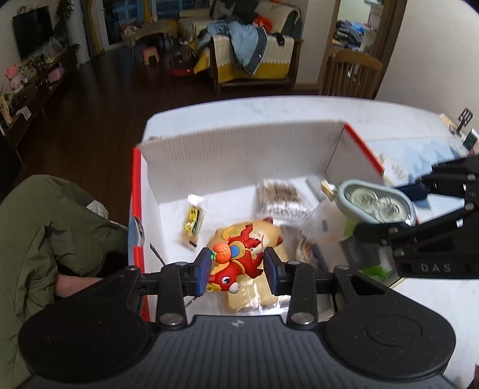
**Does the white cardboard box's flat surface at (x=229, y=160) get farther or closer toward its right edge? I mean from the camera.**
farther

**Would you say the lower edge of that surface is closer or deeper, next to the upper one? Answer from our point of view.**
deeper

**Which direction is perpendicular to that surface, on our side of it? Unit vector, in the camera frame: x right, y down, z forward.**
[0.27, 0.74, -0.61]

